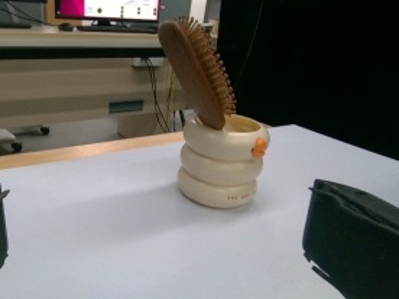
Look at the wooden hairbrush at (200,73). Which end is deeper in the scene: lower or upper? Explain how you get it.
Ends: lower (227,125); upper (171,17)
Axis, upper to lower (right, down, forward): [0.45, 0.81, 0.38]
Result: the lower end
